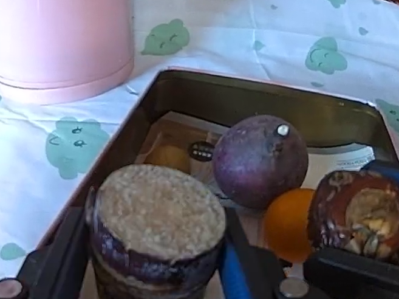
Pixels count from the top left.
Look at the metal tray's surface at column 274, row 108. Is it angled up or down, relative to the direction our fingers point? down
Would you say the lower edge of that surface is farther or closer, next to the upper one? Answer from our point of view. farther
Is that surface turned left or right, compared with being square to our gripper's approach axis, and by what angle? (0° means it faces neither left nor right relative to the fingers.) left by 21°
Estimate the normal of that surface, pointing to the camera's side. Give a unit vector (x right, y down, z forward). x=-0.23, y=0.63, z=-0.74
